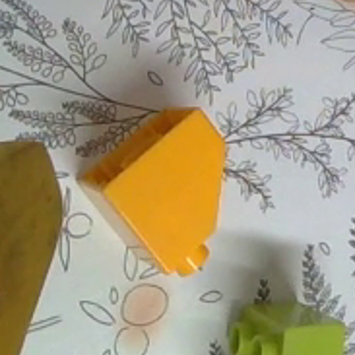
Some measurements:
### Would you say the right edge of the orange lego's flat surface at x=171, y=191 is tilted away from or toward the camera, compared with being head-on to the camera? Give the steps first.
Normal (right, down, forward): x=0.29, y=0.09, z=-0.95
Result: away from the camera

